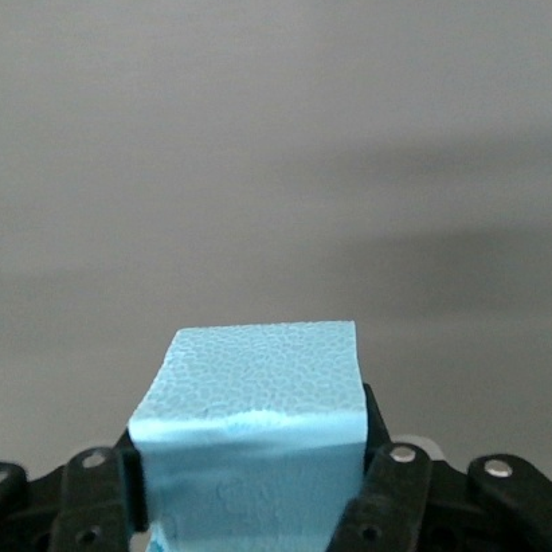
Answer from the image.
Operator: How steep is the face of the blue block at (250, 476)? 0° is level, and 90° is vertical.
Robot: 3 deg
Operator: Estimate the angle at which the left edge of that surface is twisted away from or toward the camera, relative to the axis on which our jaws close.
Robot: 1 deg toward the camera
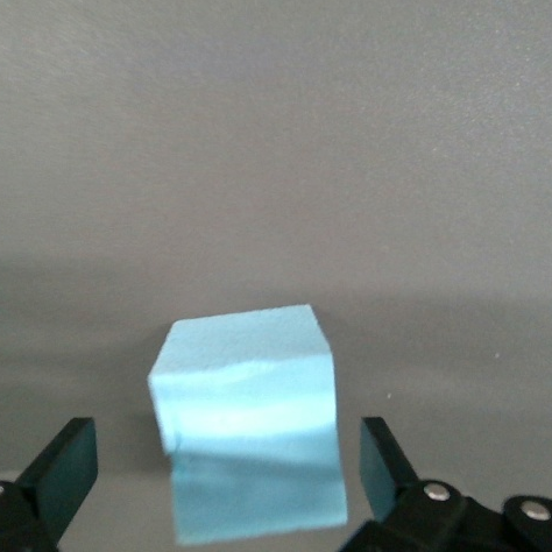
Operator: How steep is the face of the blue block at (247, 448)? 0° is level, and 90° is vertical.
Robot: 5 deg
